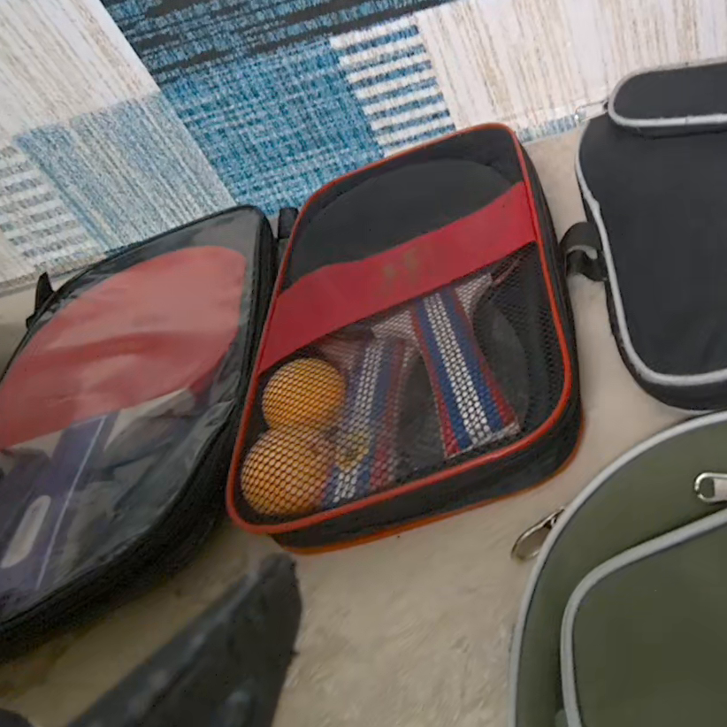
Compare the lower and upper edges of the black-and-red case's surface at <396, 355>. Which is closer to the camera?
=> Lower
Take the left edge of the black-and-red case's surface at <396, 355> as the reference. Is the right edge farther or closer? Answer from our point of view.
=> Closer
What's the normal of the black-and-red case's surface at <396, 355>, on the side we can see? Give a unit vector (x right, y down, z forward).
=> x=-0.46, y=-0.62, z=-0.64
